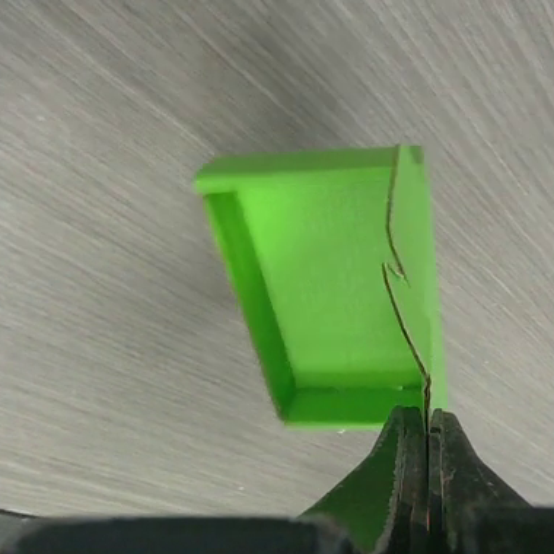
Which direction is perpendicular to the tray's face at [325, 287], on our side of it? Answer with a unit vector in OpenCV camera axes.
x=-0.28, y=0.54, z=-0.79
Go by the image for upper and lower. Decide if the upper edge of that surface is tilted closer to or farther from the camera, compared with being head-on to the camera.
closer
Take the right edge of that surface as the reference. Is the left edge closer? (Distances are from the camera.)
no
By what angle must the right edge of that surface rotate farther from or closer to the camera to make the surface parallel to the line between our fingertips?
turn it 5 degrees farther from the camera
